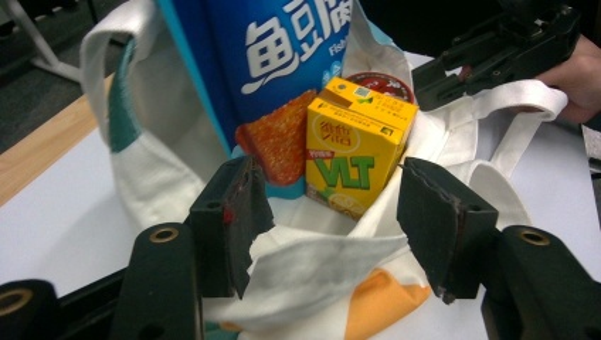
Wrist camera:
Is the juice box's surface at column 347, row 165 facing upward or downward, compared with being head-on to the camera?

downward

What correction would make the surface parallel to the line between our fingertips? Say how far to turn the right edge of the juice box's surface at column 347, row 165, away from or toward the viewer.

turn it 30 degrees away from the viewer

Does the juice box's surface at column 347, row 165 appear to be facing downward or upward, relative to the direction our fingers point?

downward

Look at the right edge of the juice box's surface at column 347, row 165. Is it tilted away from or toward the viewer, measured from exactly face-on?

toward the viewer

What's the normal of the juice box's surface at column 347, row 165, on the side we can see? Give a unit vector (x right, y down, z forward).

(-0.50, 0.66, -0.56)

